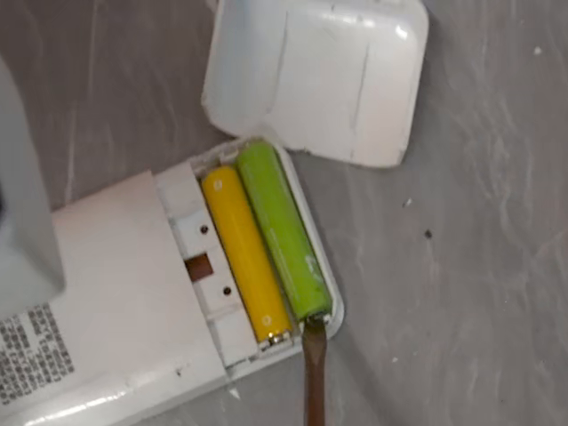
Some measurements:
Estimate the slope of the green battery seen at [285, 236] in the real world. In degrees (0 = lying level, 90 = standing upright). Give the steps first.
Ends: lower [316, 321]; upper [251, 142]
Axis, upper to lower (right, down, forward): x=0.35, y=0.85, z=-0.39
Up: x=-0.05, y=-0.37, z=-0.93
Result: 1 degree
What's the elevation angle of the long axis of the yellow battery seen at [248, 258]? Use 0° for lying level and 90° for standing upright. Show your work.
Ends: upper [216, 168]; lower [277, 339]
Axis, lower to upper (right, down, forward): x=-0.35, y=-0.85, z=0.40
Up: x=-0.05, y=-0.37, z=-0.93
Result: 2 degrees
